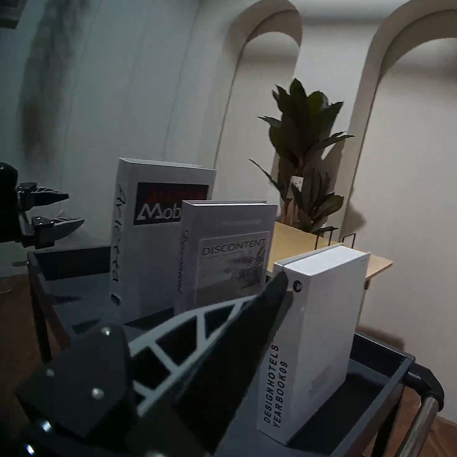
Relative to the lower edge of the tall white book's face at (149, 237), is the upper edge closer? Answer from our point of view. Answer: Yes.
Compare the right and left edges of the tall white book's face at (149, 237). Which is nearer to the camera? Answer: Left.
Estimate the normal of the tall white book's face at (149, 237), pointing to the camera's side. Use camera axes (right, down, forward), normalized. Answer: (0.67, 0.30, -0.67)
